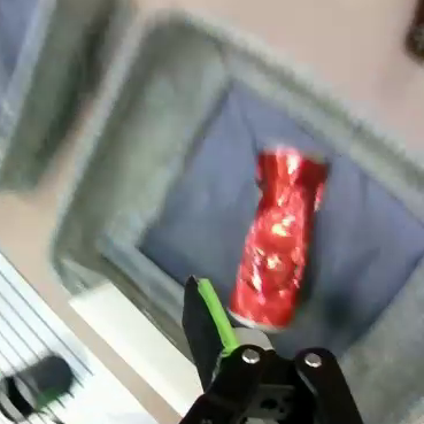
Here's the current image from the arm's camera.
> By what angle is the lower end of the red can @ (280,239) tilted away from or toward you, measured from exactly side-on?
8° away from me
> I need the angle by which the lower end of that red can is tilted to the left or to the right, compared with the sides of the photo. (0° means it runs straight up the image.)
15° to the left
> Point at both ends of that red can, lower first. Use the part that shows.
(253,327) and (299,150)
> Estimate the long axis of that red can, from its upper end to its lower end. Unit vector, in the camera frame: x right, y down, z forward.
(-0.23, 0.97, 0.11)
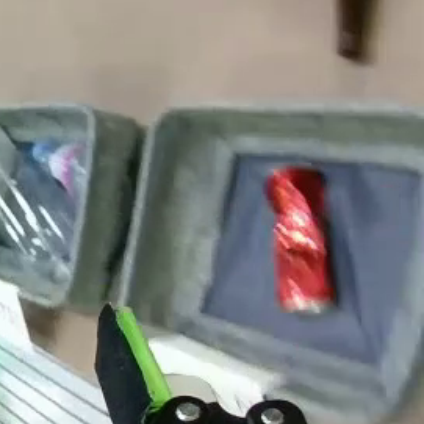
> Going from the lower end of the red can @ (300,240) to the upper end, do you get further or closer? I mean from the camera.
further
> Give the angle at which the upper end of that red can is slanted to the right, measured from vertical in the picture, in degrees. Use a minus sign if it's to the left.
-5
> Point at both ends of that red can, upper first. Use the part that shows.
(292,166) and (304,313)
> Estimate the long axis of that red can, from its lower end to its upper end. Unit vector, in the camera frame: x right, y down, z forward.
(-0.06, -0.96, 0.28)
